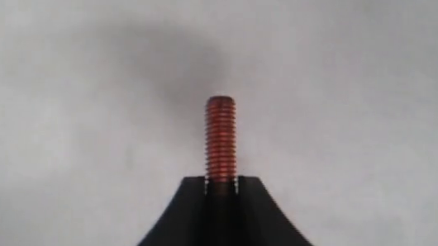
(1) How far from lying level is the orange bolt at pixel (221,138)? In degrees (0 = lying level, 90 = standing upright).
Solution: 25 degrees
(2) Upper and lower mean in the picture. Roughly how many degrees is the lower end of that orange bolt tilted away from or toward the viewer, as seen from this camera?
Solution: 8 degrees toward the viewer
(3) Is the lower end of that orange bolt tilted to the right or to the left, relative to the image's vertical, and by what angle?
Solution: 1 degree to the right
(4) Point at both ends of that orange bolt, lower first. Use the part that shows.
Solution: (221,181) and (220,96)
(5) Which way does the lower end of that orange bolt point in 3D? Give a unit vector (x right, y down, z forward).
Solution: x=0.01, y=0.99, z=-0.17
